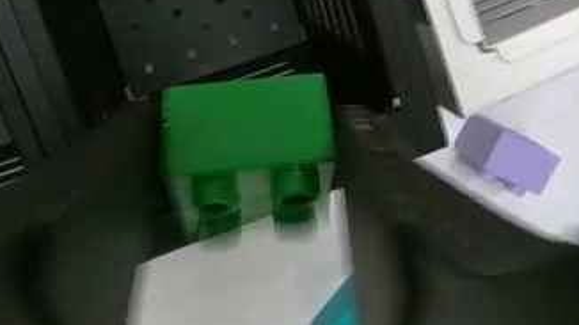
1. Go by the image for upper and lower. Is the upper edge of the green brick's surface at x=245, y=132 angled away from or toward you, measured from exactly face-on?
Away from me.
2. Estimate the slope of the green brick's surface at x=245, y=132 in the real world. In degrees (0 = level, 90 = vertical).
39°.
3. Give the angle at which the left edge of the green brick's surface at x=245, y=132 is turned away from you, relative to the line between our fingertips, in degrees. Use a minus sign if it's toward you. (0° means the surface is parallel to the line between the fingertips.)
0
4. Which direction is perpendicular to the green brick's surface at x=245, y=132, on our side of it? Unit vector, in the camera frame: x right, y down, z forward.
x=0.01, y=-0.30, z=-0.95
